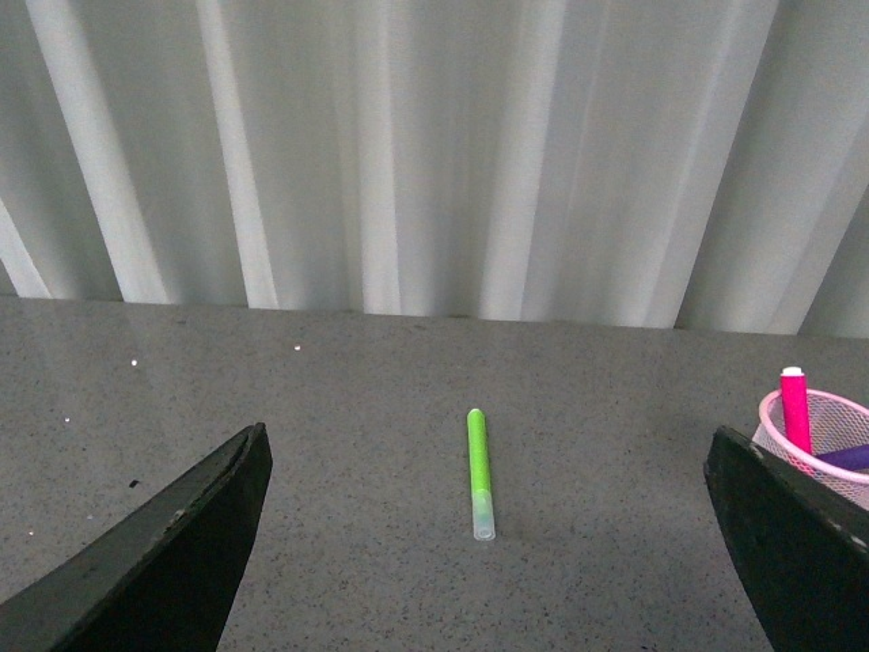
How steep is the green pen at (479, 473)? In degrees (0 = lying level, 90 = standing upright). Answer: 2 deg
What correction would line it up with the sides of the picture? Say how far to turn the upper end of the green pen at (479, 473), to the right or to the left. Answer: turn it 4 deg to the right
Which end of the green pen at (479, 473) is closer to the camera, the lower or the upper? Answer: the lower end
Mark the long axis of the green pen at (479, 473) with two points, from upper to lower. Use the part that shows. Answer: (475, 409) and (484, 540)
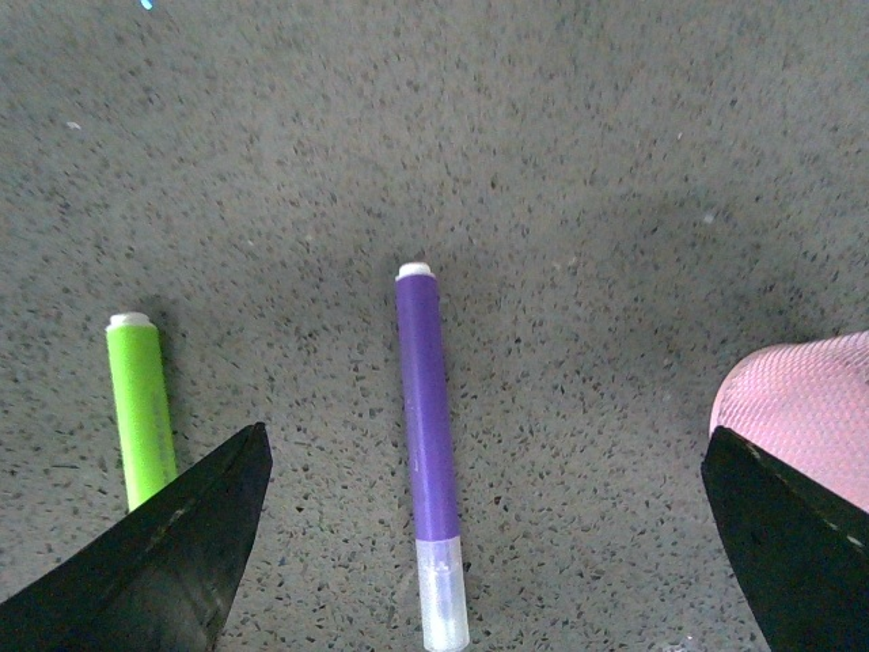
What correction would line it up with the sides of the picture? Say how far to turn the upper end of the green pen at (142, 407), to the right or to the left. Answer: turn it 8 deg to the right
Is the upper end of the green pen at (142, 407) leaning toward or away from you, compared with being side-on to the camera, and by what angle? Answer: 8 deg away from me
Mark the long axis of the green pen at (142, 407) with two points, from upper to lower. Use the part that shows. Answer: (129, 312) and (155, 504)
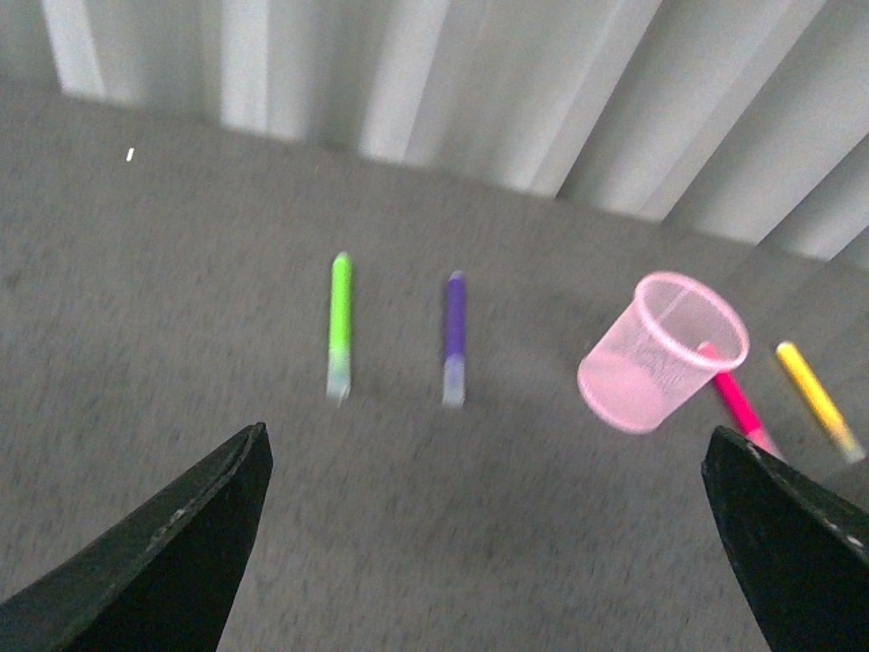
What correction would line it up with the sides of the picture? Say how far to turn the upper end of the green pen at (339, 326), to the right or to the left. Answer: turn it 2 deg to the left
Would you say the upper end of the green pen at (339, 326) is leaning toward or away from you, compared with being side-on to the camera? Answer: away from me
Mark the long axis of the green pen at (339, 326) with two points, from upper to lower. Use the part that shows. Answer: (342, 253) and (337, 400)
